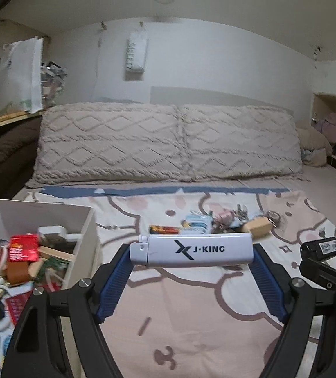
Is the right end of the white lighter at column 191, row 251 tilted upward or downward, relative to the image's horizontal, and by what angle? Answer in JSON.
{"direction": "up", "degrees": 1}
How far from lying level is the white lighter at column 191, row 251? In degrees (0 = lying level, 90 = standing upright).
3 degrees
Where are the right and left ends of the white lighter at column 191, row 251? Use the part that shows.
column 253, row 247 and column 129, row 250
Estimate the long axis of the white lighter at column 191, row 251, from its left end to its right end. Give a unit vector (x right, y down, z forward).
x=0.99, y=-0.02, z=-0.11
